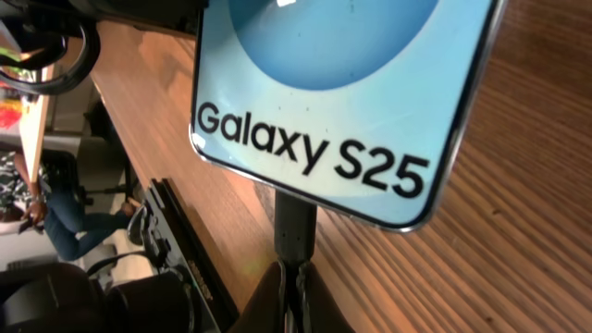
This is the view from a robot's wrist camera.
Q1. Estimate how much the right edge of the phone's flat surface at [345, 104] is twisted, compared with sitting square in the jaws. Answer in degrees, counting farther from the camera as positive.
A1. -29

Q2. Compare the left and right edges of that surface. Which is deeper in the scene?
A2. left

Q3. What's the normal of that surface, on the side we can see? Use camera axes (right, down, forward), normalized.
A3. x=-0.48, y=0.13, z=-0.87

